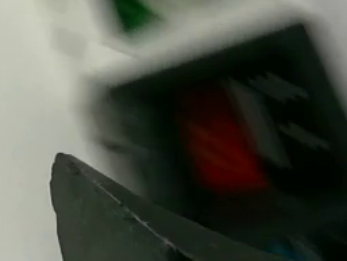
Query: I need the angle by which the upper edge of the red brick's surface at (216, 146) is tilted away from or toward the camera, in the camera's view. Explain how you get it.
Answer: Normal (right, down, forward): [0.13, -0.05, -0.99]
Result: away by 2°
